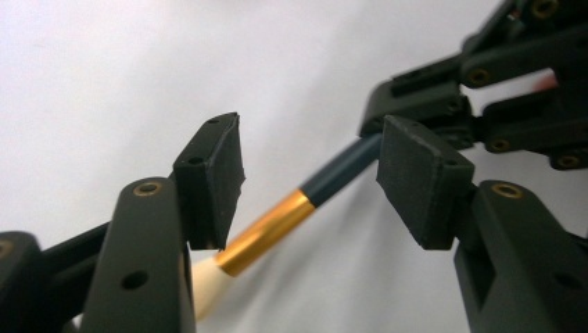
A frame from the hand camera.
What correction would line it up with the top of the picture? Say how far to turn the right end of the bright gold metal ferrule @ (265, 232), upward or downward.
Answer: Turn it 39° downward
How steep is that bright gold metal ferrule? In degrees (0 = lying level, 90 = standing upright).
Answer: 12°
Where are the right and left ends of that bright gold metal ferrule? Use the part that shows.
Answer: (307, 198) and (220, 268)
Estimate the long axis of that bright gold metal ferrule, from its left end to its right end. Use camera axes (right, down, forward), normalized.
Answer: [0.78, -0.63, -0.05]
